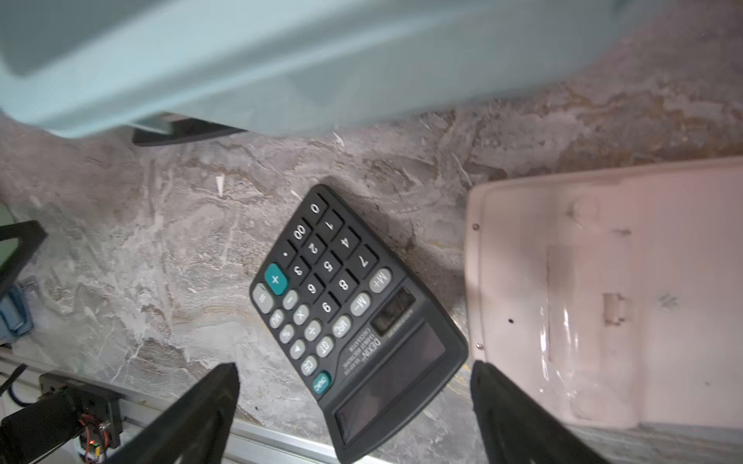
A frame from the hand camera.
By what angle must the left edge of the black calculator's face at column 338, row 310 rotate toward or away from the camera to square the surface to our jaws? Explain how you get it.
Normal (right, down, forward): [-0.46, 0.00, -0.89]
Line between the fingertips: [1.00, 0.01, 0.05]
Result: turn it 31 degrees toward the camera

